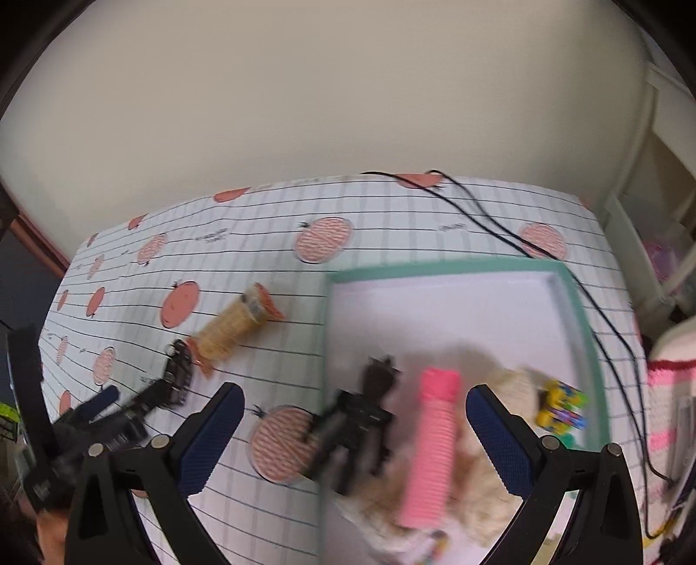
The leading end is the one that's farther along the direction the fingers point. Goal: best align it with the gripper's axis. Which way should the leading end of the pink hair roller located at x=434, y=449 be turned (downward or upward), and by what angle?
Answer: turn it downward by 28°
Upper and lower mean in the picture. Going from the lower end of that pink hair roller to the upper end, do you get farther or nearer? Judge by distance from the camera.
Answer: farther
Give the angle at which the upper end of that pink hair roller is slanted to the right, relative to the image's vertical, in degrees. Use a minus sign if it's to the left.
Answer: 7
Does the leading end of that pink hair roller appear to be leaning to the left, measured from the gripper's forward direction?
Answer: no
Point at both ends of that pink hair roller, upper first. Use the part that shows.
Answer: x=440, y=367 and x=421, y=529
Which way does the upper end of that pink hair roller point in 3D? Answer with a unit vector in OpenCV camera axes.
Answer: x=0.26, y=-0.59, z=0.77
